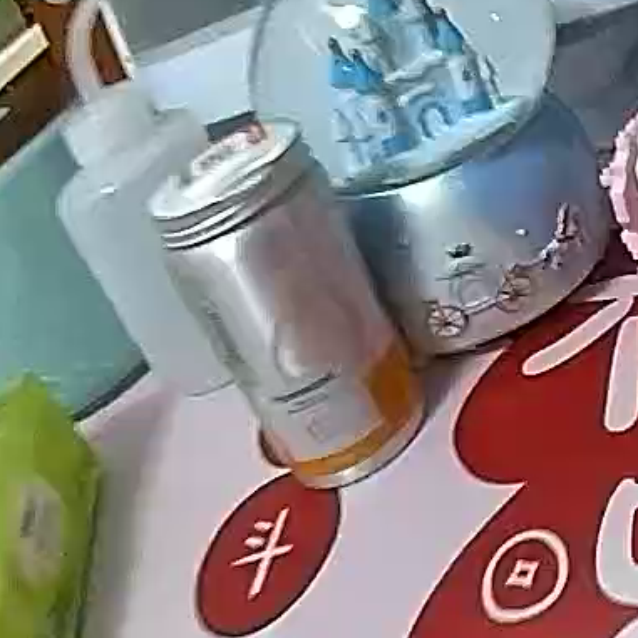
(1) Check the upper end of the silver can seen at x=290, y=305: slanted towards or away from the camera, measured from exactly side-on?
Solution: towards
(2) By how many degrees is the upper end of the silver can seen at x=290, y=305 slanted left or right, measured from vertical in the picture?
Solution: 26 degrees left
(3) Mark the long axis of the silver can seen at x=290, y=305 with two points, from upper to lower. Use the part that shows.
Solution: x=214, y=140 and x=375, y=469
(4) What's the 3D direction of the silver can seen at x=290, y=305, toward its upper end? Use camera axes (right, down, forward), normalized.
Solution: (-0.44, -0.81, -0.38)
